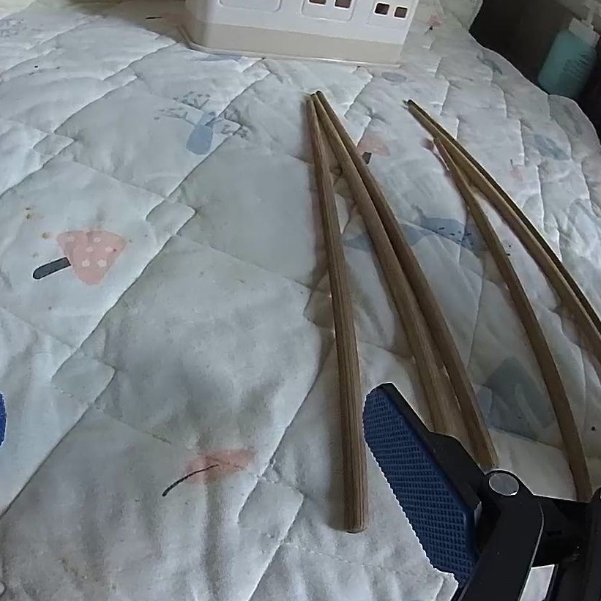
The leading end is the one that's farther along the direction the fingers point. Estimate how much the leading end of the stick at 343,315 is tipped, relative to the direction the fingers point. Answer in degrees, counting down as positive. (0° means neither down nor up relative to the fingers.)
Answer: -35
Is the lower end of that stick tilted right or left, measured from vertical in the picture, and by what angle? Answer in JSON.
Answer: {"direction": "right", "degrees": 6}
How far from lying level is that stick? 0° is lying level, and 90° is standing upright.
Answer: 1°
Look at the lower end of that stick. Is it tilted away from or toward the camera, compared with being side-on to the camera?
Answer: toward
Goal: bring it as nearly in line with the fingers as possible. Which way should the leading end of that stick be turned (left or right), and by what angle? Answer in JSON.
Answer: {"turn": "left", "degrees": 8}
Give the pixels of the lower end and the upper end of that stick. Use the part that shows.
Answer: 354,532 and 306,99
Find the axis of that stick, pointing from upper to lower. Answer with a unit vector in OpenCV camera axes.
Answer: (0.05, 0.82, -0.57)
